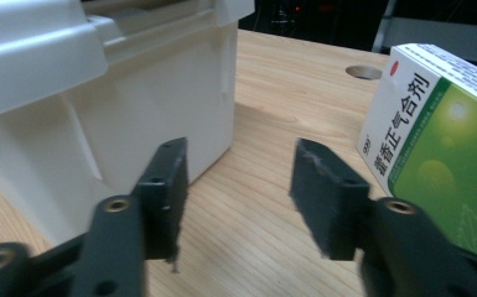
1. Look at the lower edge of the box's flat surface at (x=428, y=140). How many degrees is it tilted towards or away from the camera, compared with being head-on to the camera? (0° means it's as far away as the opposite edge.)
2° away
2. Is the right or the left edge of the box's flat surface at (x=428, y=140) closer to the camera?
right
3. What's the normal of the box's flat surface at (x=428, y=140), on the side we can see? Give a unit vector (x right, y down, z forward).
[-1.00, 0.03, -0.07]
